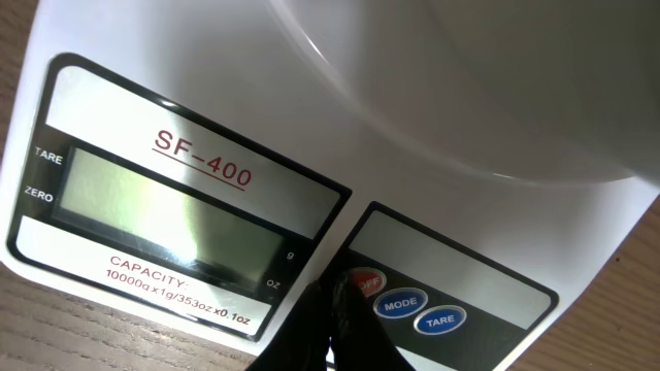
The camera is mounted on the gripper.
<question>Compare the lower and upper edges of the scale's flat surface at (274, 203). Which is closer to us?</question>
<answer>upper</answer>
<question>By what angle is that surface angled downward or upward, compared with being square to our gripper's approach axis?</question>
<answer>5 degrees up</answer>
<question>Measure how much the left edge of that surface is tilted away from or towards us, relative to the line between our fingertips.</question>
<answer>5 degrees towards</answer>
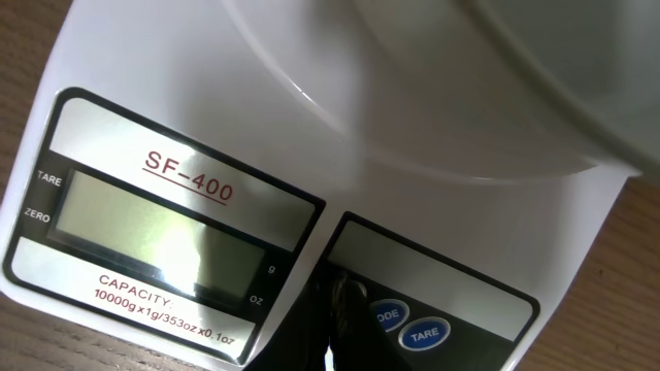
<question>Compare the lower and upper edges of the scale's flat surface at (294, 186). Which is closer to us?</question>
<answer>upper</answer>
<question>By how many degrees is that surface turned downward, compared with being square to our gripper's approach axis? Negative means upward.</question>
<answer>-14</answer>
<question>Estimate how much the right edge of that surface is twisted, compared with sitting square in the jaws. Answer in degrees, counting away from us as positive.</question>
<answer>5</answer>
